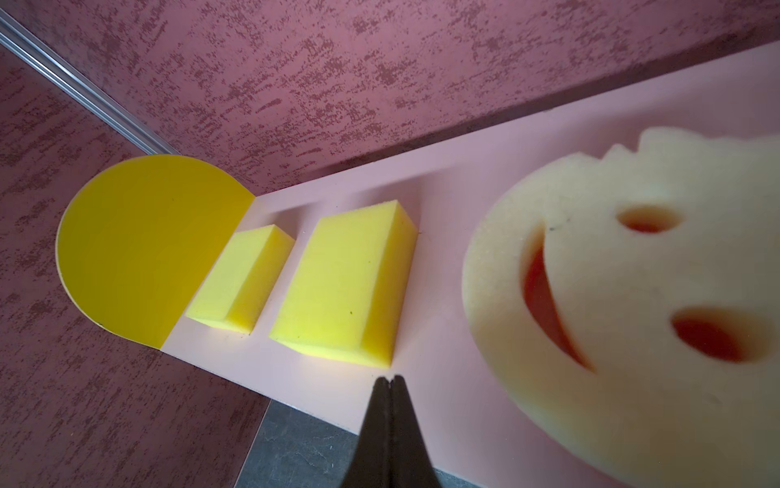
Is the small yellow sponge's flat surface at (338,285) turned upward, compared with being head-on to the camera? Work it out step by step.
Normal (right, down, forward): (-0.50, -0.53, -0.68)
Result: Yes.
